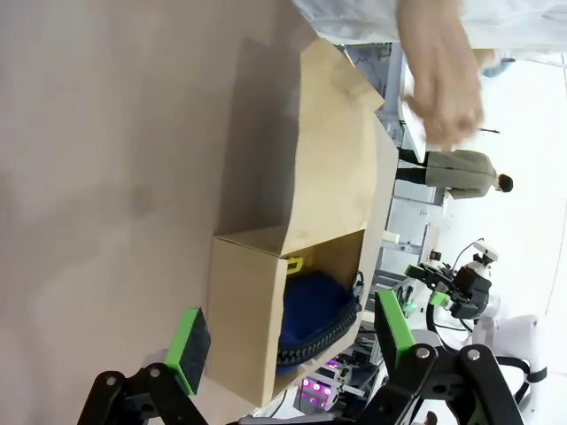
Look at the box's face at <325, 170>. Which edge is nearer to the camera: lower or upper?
Upper
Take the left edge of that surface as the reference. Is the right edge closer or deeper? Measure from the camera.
Deeper
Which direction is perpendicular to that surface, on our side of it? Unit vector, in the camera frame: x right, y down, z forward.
(0.83, 0.17, -0.53)
